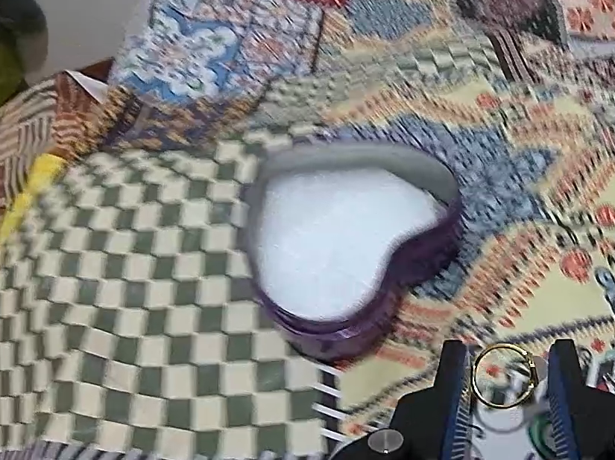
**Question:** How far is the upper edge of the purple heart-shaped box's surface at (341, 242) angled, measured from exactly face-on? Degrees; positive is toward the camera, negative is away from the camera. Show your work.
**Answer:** Normal (right, down, forward): (-0.23, -0.66, -0.71)
Result: -41

